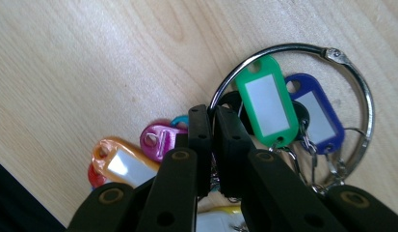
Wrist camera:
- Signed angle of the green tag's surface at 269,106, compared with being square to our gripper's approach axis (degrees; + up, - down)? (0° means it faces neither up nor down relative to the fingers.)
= 14
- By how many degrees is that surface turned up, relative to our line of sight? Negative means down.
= -2
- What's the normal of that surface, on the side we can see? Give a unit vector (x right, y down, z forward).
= [0.00, 0.07, -1.00]
